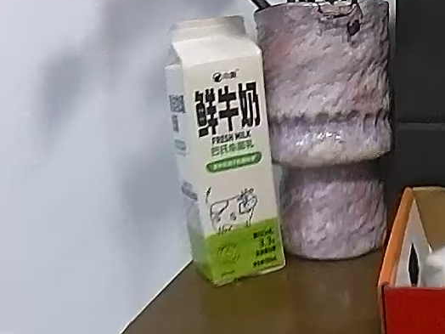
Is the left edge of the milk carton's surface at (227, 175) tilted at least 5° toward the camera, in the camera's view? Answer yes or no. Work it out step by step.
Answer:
Normal (right, down, forward): x=0.29, y=0.12, z=-0.95
Result: Yes
